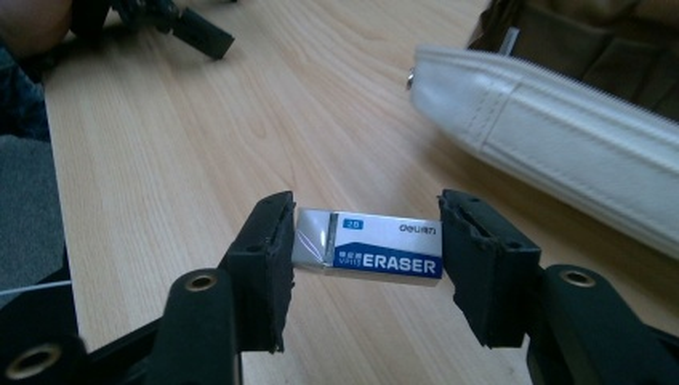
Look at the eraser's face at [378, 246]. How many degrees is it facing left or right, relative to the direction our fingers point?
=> 1° left
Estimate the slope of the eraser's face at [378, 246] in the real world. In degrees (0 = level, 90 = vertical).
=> 11°
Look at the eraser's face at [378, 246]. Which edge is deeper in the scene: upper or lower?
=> The upper edge
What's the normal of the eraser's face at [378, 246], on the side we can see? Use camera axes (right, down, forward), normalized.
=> [-0.01, -0.41, -0.91]
